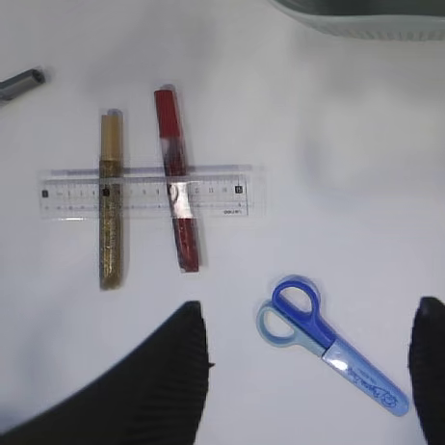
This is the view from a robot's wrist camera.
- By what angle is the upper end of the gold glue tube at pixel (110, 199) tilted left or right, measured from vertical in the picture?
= 0 degrees
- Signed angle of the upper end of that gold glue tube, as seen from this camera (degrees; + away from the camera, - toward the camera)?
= -7
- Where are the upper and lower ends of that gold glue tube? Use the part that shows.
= (110, 109) and (110, 289)
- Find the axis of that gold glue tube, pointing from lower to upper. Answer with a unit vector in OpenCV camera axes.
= [0.03, -0.99, -0.16]
